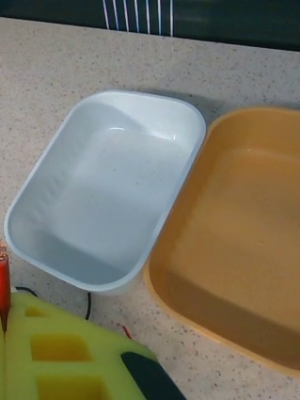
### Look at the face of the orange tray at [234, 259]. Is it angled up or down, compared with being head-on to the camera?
Up.

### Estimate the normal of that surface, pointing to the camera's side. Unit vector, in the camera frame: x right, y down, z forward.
(-0.05, -0.47, -0.88)

